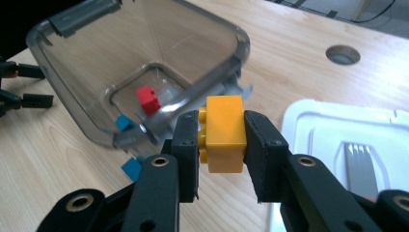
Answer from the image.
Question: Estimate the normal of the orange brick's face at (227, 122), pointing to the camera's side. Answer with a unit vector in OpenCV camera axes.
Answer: (-0.02, -0.64, -0.77)

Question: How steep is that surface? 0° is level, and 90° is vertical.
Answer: 8°

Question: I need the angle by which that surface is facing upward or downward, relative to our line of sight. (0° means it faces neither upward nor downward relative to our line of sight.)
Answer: 38° upward

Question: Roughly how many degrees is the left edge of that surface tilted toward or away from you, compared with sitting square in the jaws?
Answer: 2° away from me

